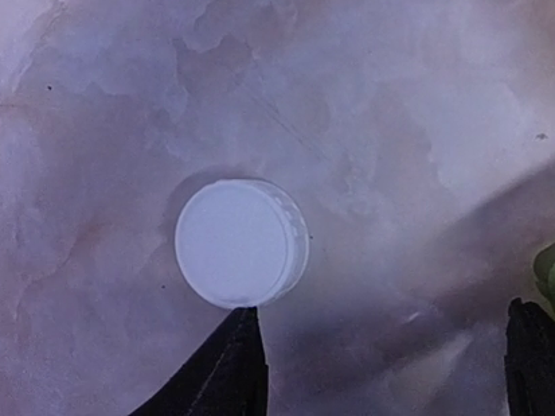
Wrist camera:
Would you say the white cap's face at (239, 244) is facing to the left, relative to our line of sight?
Yep.

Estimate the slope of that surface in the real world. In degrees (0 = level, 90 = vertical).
2°.

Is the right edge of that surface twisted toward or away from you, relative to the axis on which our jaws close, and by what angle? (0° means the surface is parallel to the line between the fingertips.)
Toward by 7°.

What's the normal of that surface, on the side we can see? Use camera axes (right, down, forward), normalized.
(-0.35, 0.00, -0.94)

